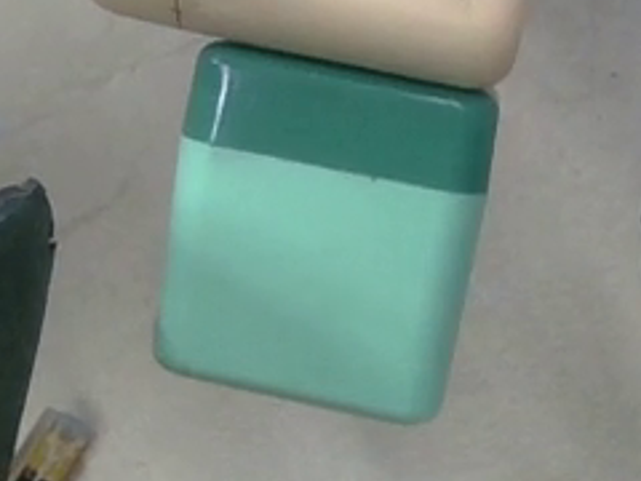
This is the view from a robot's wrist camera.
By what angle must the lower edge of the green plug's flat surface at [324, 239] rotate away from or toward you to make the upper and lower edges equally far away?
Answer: Turn it 12 degrees toward me
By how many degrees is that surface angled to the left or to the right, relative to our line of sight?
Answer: 6 degrees to the left
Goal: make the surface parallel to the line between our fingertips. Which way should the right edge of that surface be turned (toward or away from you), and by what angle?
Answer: Turn it 5 degrees away from me
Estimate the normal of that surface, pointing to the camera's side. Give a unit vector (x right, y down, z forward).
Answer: (-0.11, 0.22, -0.97)
